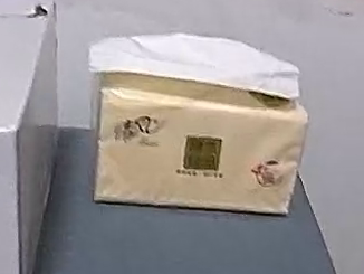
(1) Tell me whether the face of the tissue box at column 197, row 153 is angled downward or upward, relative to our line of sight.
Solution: downward
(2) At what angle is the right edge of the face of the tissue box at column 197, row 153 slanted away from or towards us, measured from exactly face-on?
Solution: away from us by 10 degrees
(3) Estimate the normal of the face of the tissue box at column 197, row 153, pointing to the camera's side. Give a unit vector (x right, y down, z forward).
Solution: [0.14, 0.46, -0.88]
